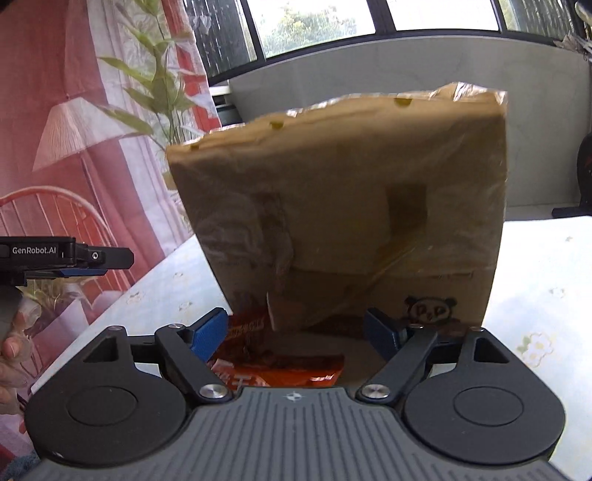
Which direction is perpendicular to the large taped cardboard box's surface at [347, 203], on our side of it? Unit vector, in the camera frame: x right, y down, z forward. (-0.38, 0.57, -0.73)
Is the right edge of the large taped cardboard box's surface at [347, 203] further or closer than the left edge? Closer.
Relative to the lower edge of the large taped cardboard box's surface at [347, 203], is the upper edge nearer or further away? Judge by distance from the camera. Nearer.
